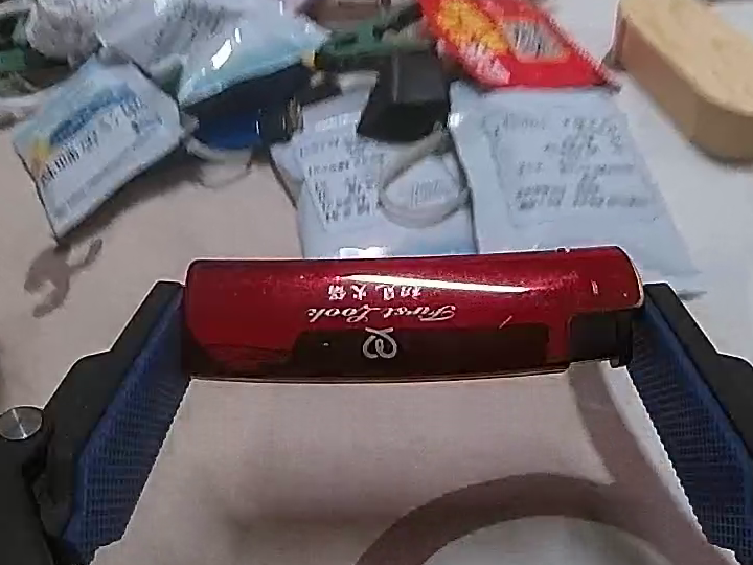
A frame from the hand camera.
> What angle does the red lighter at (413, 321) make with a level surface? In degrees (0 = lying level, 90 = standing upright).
3 degrees
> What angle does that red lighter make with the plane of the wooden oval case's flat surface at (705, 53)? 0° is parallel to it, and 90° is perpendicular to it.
3 degrees
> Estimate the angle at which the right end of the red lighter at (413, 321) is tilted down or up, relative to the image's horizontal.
up by 1 degree
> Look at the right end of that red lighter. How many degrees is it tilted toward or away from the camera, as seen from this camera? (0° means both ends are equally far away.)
0 degrees
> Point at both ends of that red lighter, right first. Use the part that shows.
(645, 308) and (181, 317)
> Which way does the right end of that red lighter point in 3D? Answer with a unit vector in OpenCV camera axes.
[1.00, -0.01, -0.05]
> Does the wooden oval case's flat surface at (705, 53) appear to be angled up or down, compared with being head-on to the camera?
up
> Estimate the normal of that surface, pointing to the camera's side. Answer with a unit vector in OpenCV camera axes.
[-0.10, -0.58, -0.81]
